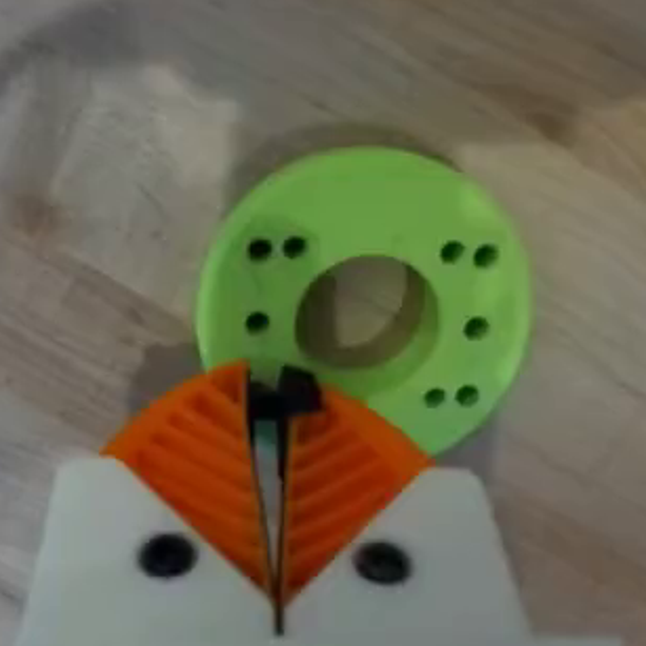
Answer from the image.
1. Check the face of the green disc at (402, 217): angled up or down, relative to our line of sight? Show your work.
Normal (right, down, forward): (0.11, 0.29, -0.95)
Result: Down
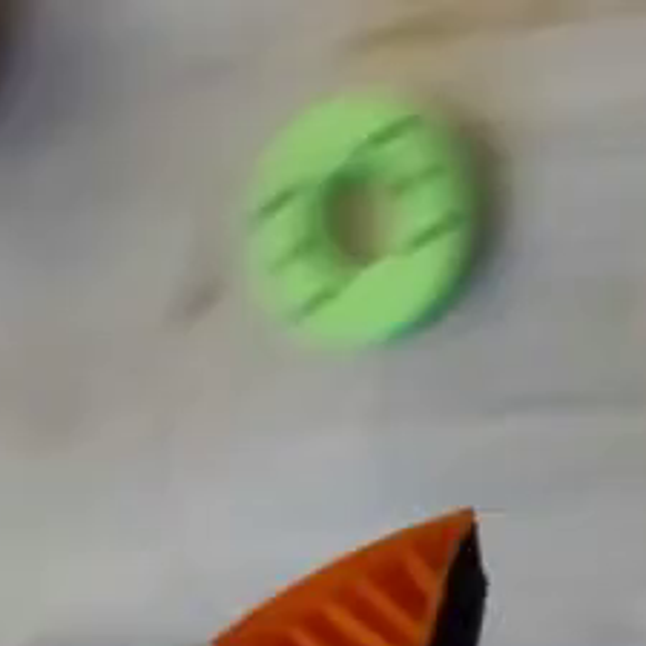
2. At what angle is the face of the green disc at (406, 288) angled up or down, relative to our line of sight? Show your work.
Normal (right, down, forward): (-0.57, 0.00, -0.82)
Result: Up by 3 degrees
